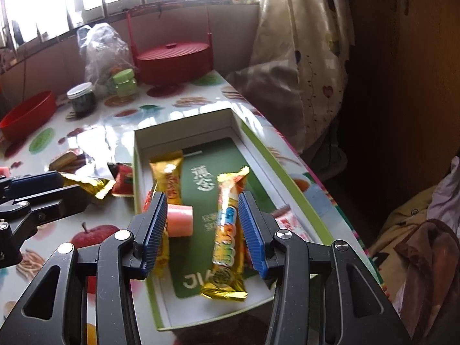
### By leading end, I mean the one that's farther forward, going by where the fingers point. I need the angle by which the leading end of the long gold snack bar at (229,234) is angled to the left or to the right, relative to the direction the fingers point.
To the right by 6°.

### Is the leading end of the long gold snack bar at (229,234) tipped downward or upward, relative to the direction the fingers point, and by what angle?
Upward by 27°.

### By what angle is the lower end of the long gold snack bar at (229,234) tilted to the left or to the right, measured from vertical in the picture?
To the left by 2°.

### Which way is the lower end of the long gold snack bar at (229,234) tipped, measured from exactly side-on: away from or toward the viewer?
Toward the viewer.

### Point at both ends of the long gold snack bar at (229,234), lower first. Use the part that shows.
(225,300) and (230,166)

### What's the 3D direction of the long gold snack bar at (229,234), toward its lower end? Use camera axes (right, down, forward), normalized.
x=0.00, y=0.76, z=-0.65

